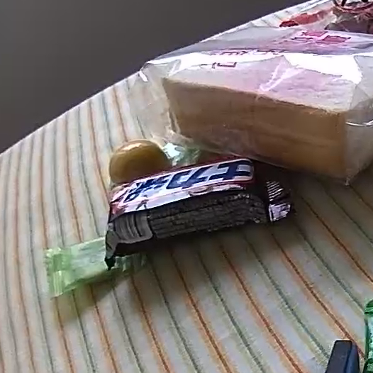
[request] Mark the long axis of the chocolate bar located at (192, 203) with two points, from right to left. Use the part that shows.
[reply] (288, 182) and (98, 226)
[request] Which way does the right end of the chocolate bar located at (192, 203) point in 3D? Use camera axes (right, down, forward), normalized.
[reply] x=0.97, y=-0.20, z=-0.11
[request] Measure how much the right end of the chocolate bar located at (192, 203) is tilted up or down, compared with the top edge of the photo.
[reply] up by 13°
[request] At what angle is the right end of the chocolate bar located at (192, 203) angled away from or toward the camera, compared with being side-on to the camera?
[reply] toward by 6°
